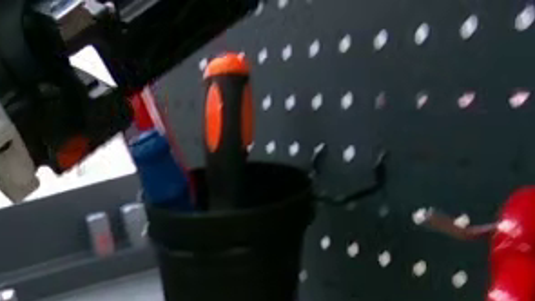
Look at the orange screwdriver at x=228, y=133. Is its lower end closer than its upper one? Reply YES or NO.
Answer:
YES
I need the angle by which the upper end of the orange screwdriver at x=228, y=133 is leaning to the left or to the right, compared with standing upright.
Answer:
Right by 8 deg
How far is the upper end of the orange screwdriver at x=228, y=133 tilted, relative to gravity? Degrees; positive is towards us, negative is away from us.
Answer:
-19
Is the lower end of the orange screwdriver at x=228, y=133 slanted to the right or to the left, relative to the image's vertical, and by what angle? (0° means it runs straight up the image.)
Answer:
Left by 2 deg
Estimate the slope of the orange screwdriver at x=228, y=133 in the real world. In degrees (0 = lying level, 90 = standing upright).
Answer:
70 deg
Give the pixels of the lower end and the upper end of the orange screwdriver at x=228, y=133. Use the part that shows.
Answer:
x=225, y=209 and x=231, y=53
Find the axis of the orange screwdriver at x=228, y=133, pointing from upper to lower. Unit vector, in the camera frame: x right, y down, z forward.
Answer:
x=0.00, y=0.98, z=-0.19
